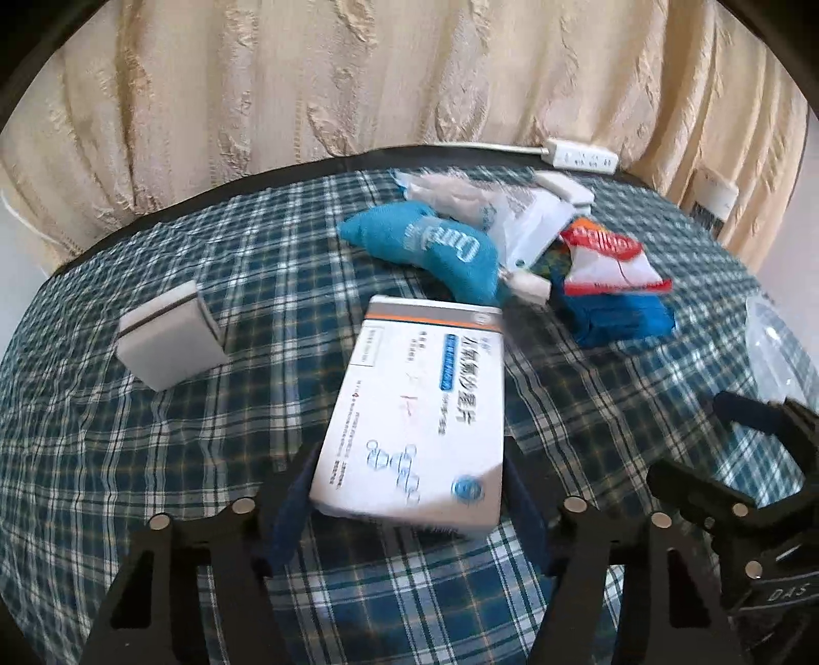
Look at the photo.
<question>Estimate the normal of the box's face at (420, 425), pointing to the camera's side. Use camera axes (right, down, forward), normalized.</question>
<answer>x=-0.04, y=-0.65, z=-0.76</answer>
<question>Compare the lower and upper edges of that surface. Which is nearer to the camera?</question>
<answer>lower</answer>
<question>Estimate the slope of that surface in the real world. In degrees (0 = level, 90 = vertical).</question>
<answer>3 degrees</answer>
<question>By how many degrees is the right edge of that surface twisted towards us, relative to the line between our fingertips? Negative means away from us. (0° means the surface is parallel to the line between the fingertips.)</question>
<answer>3</answer>
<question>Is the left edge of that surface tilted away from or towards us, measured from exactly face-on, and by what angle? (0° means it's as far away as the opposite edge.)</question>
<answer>1 degree away</answer>
